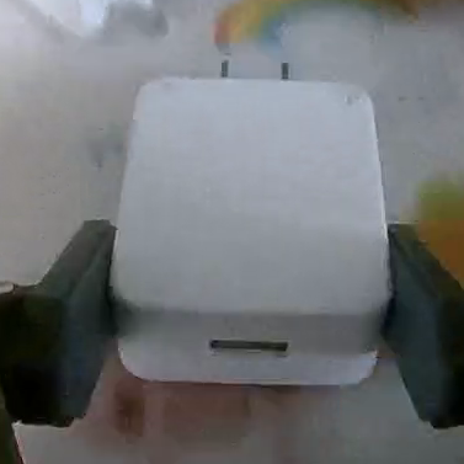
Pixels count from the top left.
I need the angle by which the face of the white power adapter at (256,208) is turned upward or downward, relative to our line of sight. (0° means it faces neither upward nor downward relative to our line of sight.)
36° upward.
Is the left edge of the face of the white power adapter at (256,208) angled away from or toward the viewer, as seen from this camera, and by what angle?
1° toward the viewer.
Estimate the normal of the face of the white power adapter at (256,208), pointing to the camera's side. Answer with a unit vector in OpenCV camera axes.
x=0.00, y=-0.56, z=-0.83
